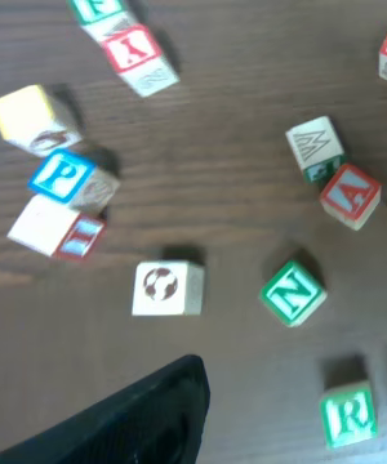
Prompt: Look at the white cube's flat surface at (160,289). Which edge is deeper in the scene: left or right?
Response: The left edge

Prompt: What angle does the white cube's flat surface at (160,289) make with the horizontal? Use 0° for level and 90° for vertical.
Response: 2°

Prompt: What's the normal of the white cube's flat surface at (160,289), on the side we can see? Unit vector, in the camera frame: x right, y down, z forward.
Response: x=-0.37, y=-0.18, z=-0.91

